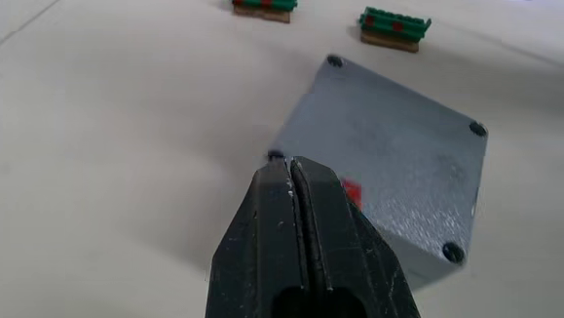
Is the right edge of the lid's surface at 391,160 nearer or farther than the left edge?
farther
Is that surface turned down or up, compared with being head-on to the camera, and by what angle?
up by 36°
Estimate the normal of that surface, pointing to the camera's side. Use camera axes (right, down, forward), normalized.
(0.20, -0.54, -0.82)
